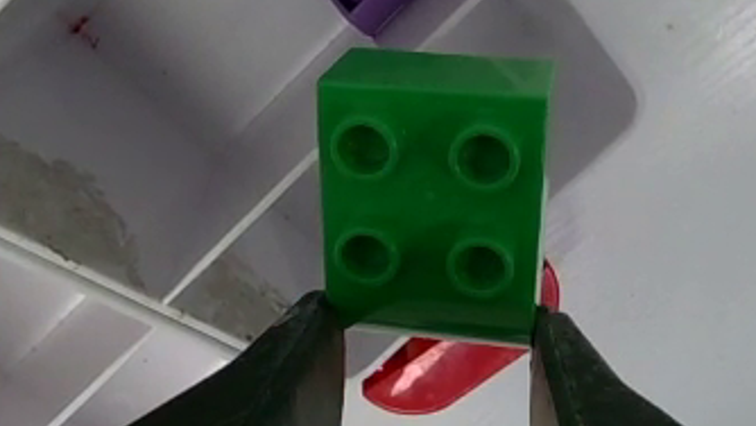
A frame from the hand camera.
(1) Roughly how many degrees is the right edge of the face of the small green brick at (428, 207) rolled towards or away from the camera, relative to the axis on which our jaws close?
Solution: 5 deg towards the camera.
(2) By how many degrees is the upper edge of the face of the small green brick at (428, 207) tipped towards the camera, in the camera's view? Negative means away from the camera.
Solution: 27
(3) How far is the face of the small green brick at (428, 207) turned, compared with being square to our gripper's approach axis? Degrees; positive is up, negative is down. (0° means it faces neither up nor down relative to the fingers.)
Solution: 23
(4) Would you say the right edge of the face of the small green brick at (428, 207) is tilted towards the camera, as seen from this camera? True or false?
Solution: True.
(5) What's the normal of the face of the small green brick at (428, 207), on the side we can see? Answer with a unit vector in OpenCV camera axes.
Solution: x=-0.19, y=0.46, z=-0.87
